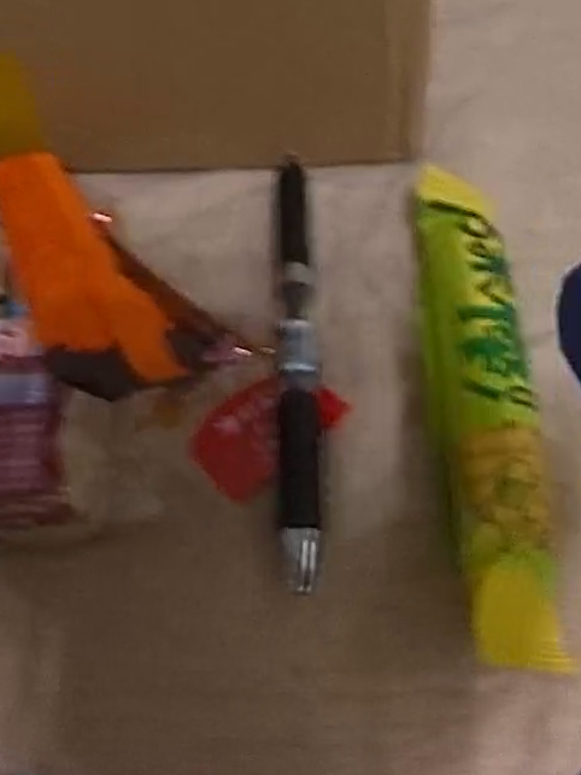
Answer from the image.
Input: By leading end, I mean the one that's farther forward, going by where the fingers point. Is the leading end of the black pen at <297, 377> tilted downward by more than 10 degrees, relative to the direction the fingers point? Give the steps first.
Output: Ends: upper <292, 158>; lower <300, 593>
Axis, lower to upper (right, down, forward): [-0.01, -0.87, 0.49]
Fingers: [-0.05, -0.66, 0.75]
Result: No
